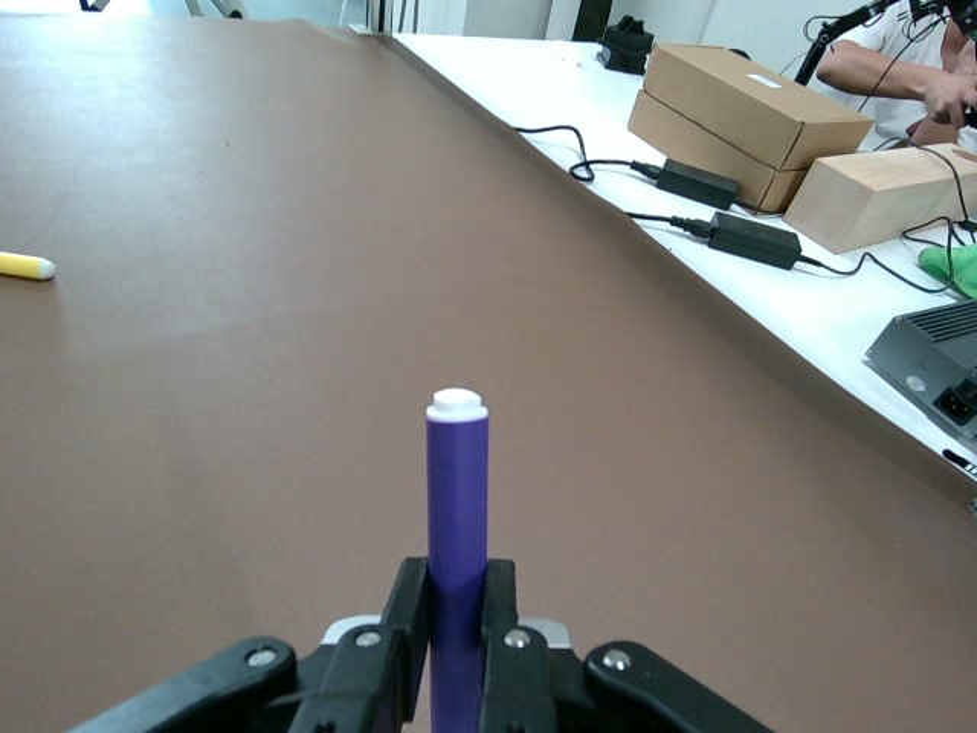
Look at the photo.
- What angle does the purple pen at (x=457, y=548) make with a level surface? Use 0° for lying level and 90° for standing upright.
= 56°.
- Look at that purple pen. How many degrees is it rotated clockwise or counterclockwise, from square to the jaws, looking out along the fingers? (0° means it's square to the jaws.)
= 1° clockwise.
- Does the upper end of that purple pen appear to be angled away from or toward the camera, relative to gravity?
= Away.
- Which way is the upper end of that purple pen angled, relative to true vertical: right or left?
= Left.
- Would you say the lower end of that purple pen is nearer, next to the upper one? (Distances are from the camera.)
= No.
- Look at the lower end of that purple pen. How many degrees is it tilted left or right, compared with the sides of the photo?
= 0°.
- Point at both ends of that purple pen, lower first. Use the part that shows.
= (x=458, y=732) and (x=456, y=388)
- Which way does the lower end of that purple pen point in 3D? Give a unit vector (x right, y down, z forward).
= x=-0.01, y=0.99, z=0.17
